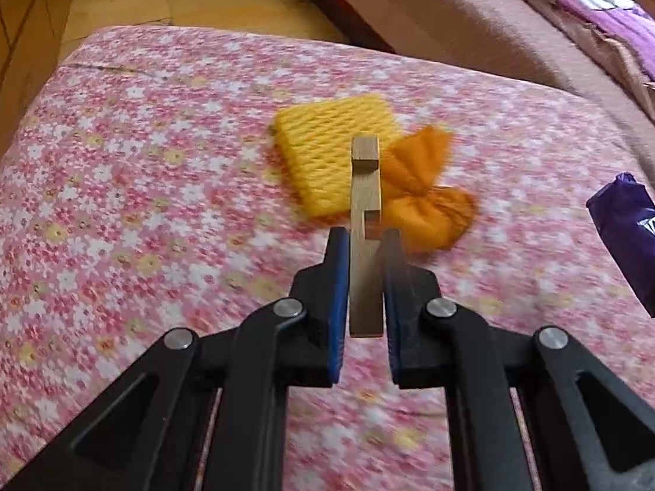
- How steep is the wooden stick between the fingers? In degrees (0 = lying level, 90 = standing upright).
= 4 degrees.
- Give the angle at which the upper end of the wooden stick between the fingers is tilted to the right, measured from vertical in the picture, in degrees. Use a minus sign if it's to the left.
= -1
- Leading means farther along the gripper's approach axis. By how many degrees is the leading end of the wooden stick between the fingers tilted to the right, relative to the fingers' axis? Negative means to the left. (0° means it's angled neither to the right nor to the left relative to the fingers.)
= -2
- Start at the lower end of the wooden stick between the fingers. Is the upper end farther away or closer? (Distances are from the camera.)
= Farther away.
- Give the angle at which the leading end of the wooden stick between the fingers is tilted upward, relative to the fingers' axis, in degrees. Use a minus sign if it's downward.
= 37
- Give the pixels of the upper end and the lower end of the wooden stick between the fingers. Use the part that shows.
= (363,135) and (367,337)
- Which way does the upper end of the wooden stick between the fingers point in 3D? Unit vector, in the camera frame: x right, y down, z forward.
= (0.03, -0.93, 0.38)
